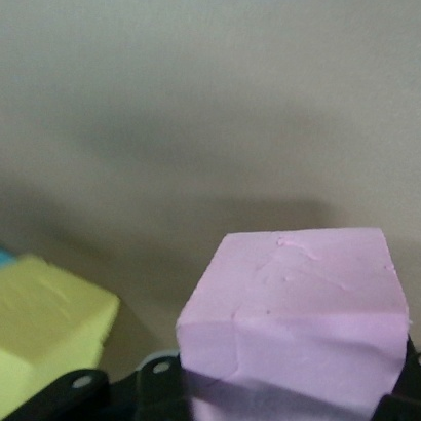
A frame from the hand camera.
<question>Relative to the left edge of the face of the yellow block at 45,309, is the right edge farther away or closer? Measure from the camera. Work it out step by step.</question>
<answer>Normal (right, down, forward): [0.36, -0.86, -0.35]
Result: Farther away</answer>
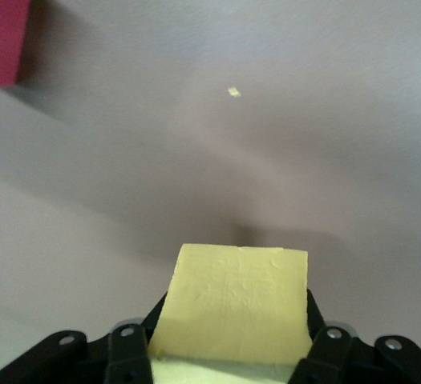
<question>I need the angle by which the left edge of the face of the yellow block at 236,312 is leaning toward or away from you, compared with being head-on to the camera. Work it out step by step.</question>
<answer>Normal (right, down, forward): [-0.05, -0.79, -0.61]
Result: Away by 1°</answer>
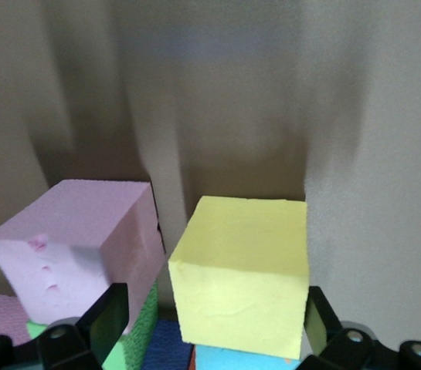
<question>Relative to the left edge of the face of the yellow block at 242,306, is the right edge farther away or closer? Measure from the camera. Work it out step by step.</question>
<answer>Normal (right, down, forward): [-0.22, 0.45, -0.87]
Result: Closer</answer>
